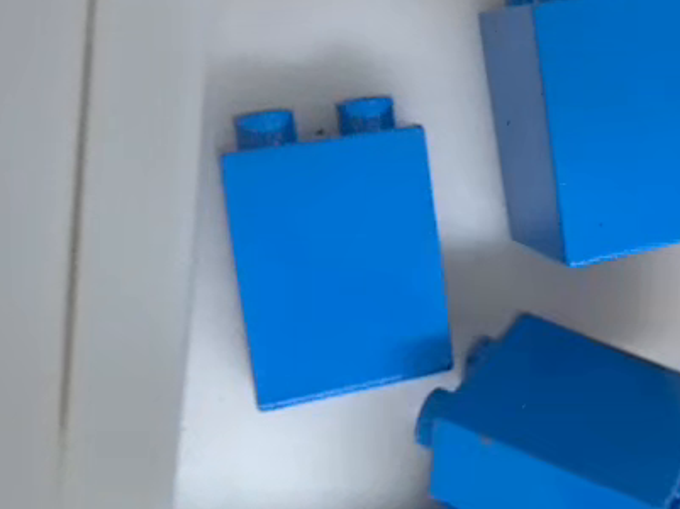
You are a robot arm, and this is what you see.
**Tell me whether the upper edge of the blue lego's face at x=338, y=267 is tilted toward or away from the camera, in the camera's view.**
Toward the camera.

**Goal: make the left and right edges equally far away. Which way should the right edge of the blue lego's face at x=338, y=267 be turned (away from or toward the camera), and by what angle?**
Turn it toward the camera by 6°.

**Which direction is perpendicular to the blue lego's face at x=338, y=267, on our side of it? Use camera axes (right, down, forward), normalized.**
(0.11, 0.14, -0.98)

